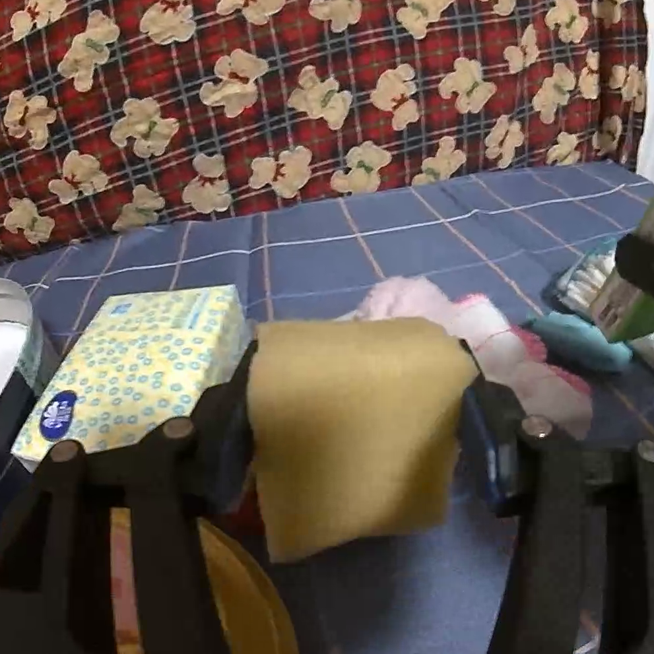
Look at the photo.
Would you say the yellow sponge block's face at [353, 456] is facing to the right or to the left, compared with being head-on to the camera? To the right
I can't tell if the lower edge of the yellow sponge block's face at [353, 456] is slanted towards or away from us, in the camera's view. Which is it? Away from us
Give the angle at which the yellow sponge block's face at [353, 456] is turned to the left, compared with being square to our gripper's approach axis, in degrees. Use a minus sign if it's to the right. -11
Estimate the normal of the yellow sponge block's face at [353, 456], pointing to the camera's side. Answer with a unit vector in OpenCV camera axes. x=0.12, y=0.20, z=-0.97
